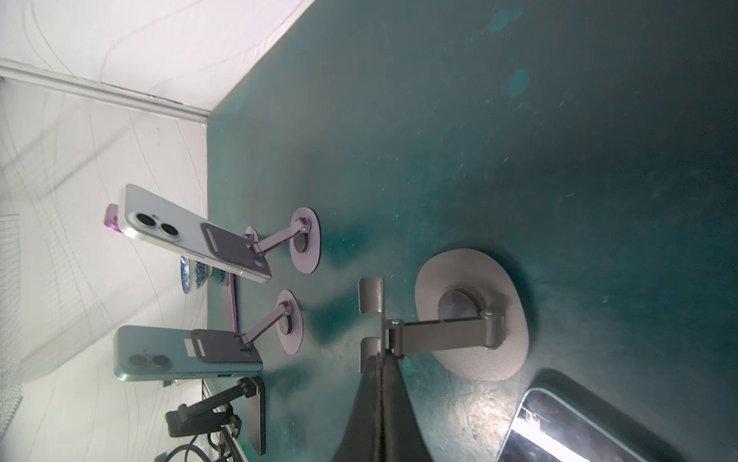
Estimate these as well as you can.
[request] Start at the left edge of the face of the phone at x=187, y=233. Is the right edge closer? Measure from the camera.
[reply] No
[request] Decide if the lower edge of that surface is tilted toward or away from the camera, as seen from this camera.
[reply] Toward
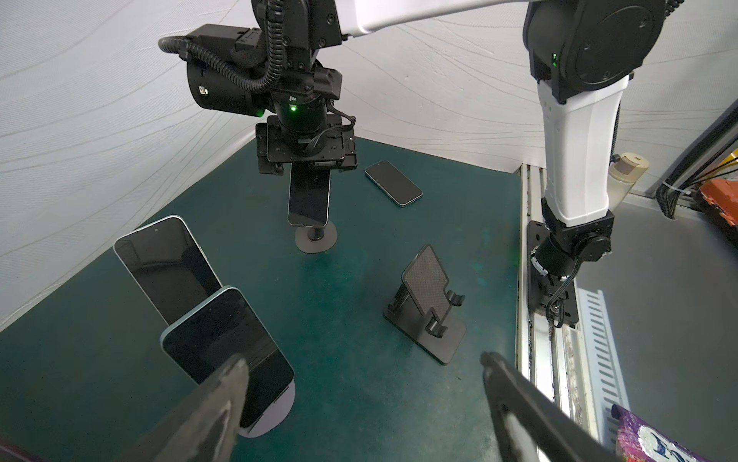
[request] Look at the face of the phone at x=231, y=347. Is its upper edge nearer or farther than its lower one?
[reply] Nearer
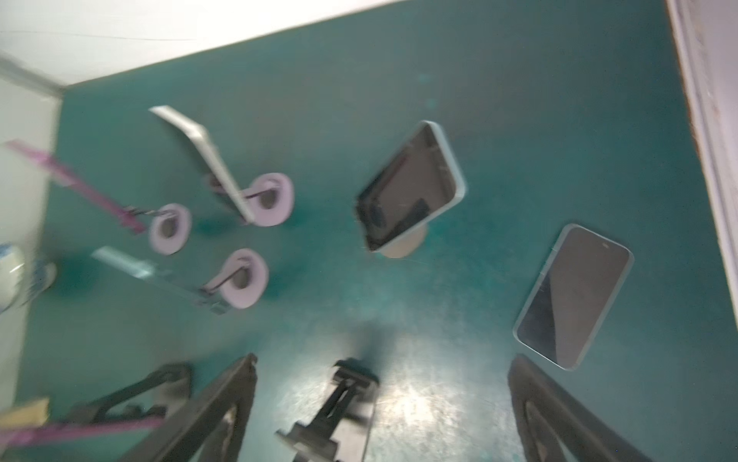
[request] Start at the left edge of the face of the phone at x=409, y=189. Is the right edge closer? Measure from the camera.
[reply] Yes
